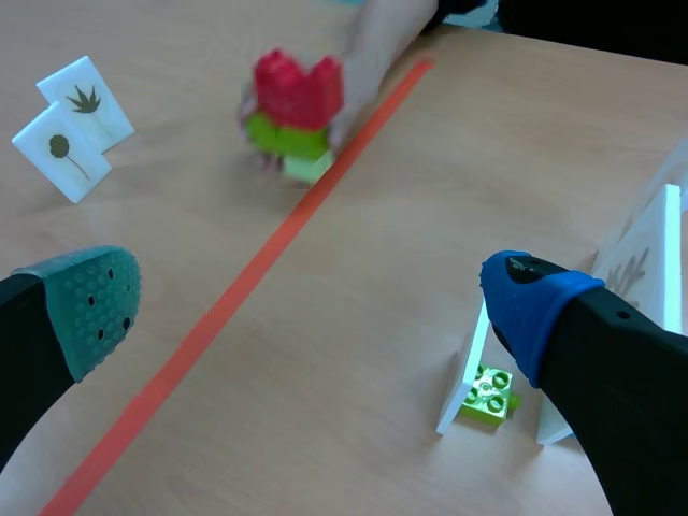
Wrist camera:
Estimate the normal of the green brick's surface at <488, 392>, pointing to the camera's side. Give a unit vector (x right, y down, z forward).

(-0.13, -0.53, -0.84)

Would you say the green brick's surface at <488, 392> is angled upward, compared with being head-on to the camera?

Yes

